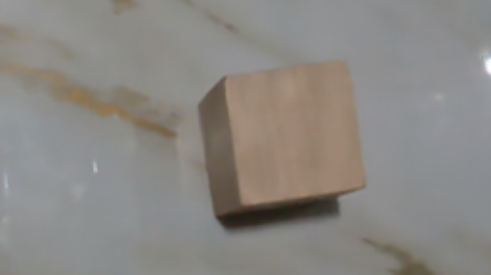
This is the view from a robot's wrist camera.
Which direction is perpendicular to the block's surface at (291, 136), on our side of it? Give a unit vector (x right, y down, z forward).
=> (0.27, -0.18, -0.95)
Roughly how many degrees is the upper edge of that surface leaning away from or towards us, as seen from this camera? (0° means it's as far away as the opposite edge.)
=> Away from us by 11 degrees
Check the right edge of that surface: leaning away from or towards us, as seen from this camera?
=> Away from us
